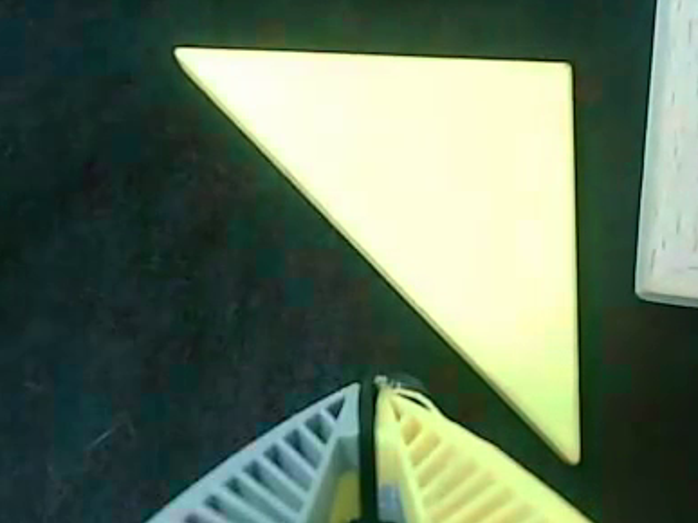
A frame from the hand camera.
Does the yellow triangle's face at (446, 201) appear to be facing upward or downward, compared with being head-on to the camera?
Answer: Up.
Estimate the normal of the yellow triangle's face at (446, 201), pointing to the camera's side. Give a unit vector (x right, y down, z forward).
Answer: (-0.06, -0.14, -0.99)
